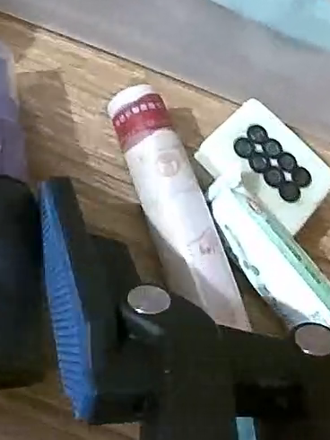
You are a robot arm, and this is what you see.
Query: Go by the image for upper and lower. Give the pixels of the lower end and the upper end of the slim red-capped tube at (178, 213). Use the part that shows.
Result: (224, 339) and (126, 88)
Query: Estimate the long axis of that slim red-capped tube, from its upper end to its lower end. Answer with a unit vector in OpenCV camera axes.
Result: (0.36, 0.90, -0.25)
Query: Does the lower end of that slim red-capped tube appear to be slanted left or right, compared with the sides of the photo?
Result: right
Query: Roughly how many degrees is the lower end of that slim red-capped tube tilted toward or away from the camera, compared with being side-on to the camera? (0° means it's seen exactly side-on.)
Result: toward the camera by 15°
